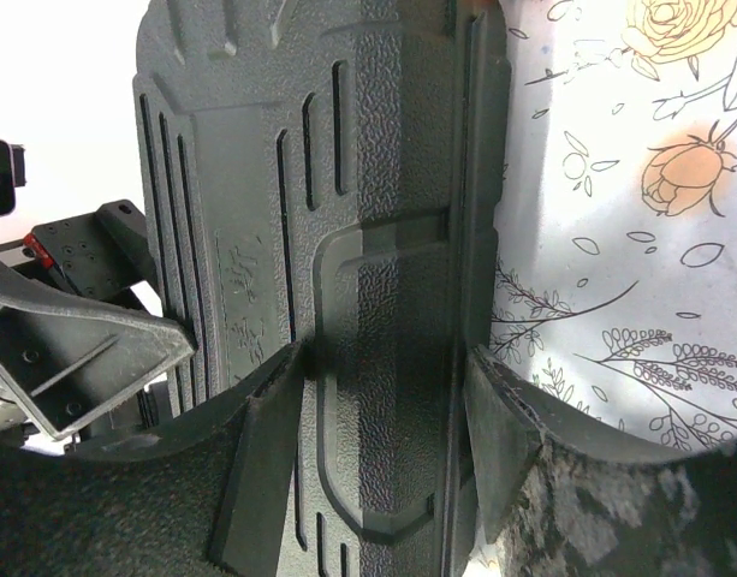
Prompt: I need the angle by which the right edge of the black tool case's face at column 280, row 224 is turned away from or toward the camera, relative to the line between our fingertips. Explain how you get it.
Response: Normal (right, down, forward): [-0.71, 0.19, -0.68]
Line between the fingertips: [1.00, 0.00, -0.05]
Result: 42° toward

